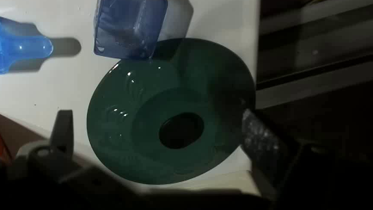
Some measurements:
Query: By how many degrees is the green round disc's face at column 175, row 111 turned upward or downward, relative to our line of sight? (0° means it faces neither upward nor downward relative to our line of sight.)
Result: downward by 33°
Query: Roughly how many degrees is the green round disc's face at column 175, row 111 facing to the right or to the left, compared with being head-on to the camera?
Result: to the right by 20°
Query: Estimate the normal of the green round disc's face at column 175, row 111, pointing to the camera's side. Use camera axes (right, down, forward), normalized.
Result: x=0.32, y=0.50, z=-0.80
